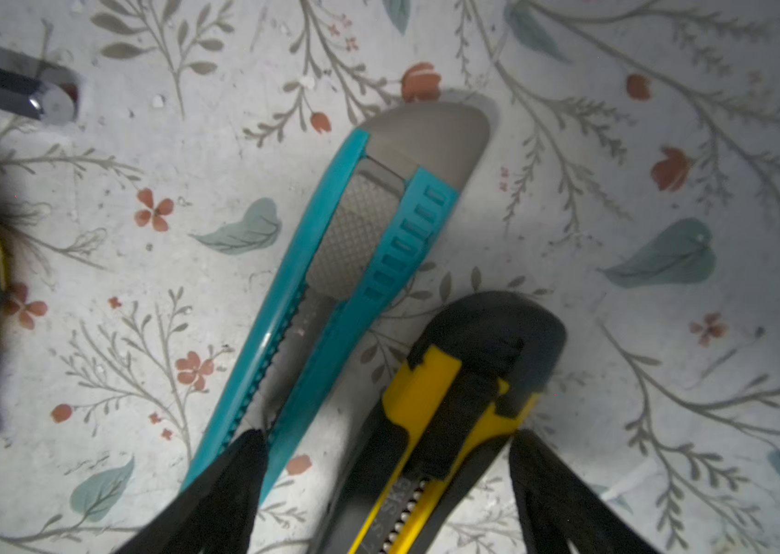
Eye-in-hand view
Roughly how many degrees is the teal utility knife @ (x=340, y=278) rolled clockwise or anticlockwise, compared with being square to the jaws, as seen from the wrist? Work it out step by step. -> Ends: upper (x=457, y=91); lower (x=203, y=497)
Axis, lower to upper (right, down, forward): [0.56, -0.79, -0.23]
Fingers: [-0.01, -0.47, 0.88]
Result: 35° clockwise
